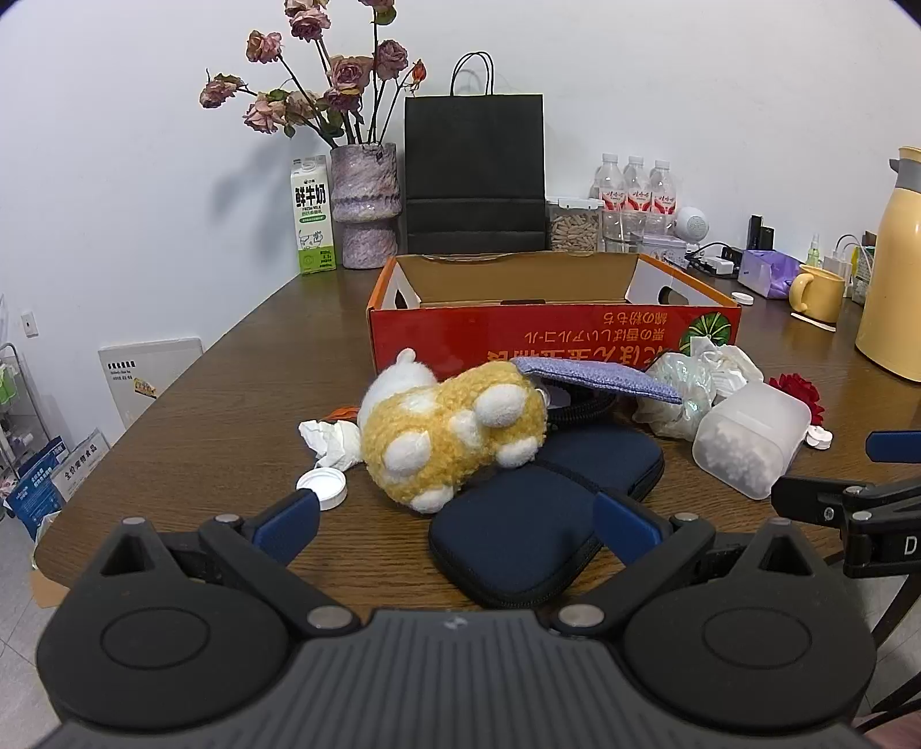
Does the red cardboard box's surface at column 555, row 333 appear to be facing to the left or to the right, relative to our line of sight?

Right

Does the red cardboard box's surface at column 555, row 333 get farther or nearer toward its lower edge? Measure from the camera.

Farther

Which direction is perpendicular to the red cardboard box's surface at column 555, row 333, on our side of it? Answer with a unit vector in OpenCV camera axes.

x=0.07, y=0.49, z=-0.87

